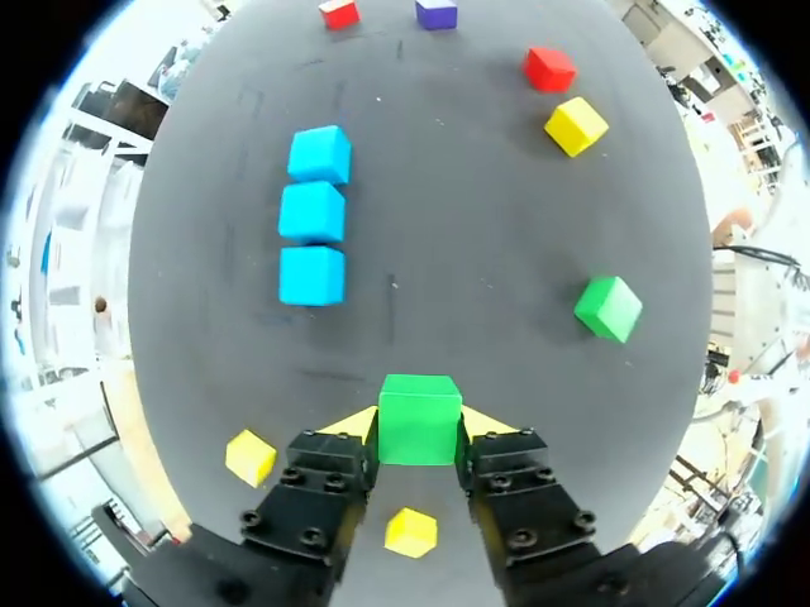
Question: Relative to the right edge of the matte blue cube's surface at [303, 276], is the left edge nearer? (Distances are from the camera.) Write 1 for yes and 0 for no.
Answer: 0

